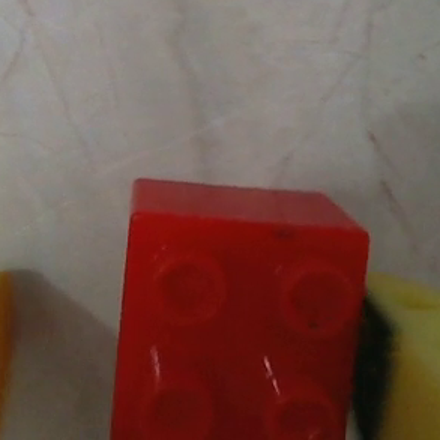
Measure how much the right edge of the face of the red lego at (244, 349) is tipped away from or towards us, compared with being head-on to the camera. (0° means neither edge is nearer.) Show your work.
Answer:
Normal (right, down, forward): x=0.11, y=0.20, z=-0.97
Result: 9° away from us
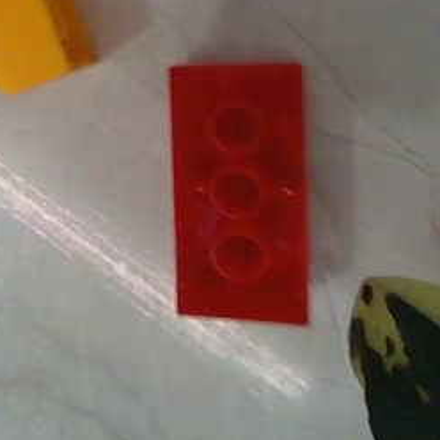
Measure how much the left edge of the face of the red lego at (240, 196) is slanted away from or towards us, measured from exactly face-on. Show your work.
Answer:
Normal (right, down, forward): x=0.00, y=0.27, z=-0.96
Result: 2° towards us
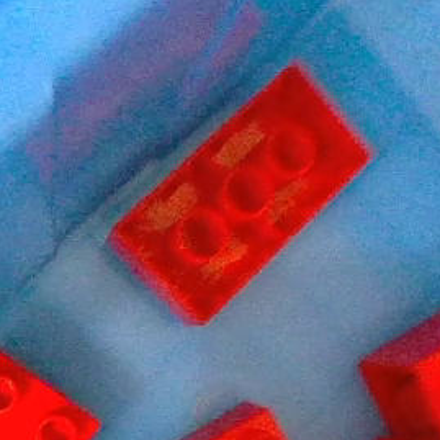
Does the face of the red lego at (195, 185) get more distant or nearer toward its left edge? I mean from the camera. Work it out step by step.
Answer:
Normal (right, down, forward): x=0.26, y=-0.12, z=-0.96
Result: Nearer
